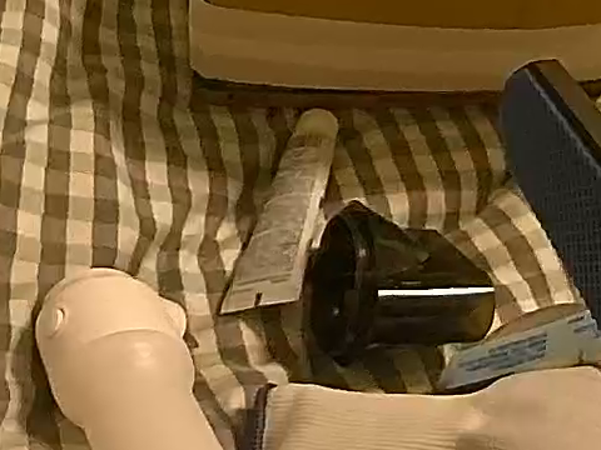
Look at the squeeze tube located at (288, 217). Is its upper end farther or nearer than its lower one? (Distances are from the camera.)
farther
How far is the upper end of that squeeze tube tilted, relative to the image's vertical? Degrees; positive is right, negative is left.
19
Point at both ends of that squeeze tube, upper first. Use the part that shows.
(325, 109) and (249, 324)
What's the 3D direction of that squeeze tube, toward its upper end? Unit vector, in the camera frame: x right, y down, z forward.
(0.23, -0.75, 0.62)
